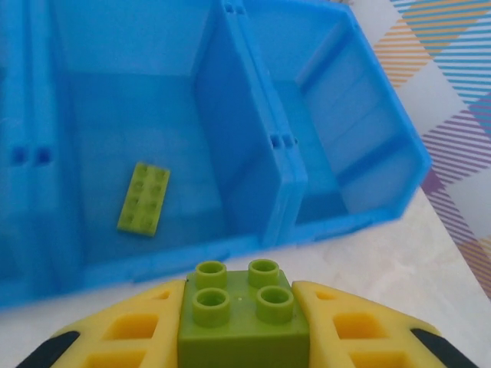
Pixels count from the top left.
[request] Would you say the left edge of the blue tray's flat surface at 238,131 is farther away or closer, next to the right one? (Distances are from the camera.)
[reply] Farther away.
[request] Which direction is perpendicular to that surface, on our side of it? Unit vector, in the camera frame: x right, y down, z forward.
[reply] x=-0.89, y=0.09, z=-0.45
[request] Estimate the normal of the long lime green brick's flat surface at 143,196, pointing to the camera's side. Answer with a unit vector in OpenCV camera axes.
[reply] x=0.39, y=-0.37, z=-0.84
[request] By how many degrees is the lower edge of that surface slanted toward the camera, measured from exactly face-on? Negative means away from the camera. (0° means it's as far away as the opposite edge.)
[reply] 20
